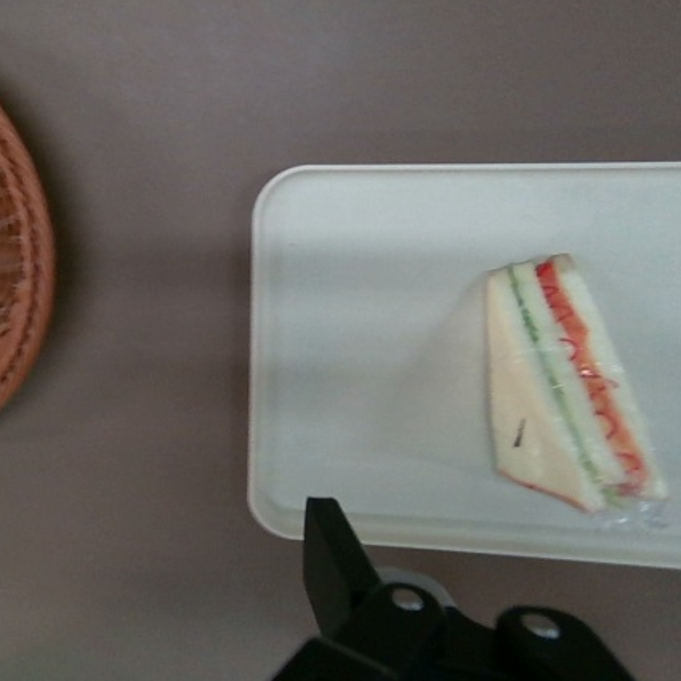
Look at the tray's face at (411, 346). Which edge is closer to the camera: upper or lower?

The upper edge.

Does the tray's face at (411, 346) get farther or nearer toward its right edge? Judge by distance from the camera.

Farther.

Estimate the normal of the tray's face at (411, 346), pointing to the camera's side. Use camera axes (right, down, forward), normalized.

x=0.09, y=0.32, z=-0.94

